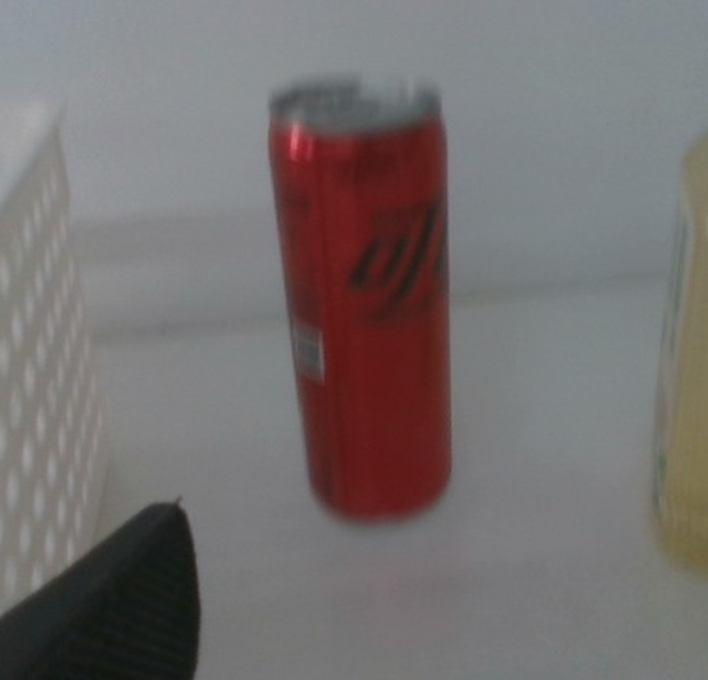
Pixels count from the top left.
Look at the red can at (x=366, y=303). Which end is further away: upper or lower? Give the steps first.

Ends: lower (x=381, y=521); upper (x=351, y=78)
Axis, upper to lower (right, down, forward): (0.07, 0.85, 0.52)
Result: the lower end

